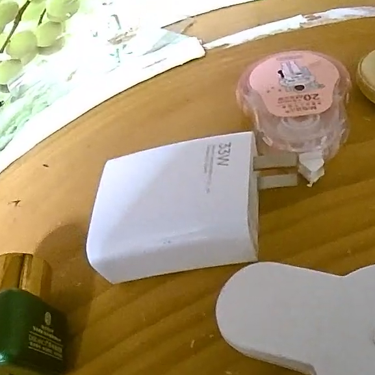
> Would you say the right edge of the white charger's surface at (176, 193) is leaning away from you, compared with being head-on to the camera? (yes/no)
no
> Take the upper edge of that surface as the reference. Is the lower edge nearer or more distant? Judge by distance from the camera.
nearer
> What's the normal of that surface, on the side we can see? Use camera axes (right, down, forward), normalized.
x=-0.28, y=-0.56, z=-0.78
